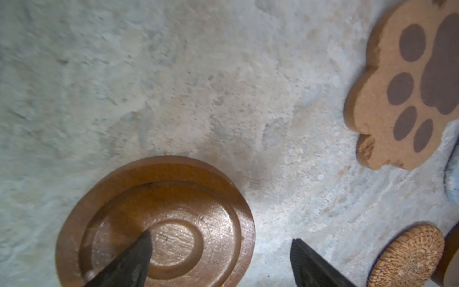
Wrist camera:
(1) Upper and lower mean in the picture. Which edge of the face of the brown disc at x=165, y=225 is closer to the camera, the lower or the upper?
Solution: the upper edge
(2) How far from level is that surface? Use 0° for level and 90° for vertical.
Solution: 3 degrees
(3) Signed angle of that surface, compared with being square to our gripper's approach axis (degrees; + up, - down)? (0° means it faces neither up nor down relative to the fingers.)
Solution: 14
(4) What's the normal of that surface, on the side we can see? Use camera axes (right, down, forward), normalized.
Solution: x=0.24, y=0.18, z=-0.95
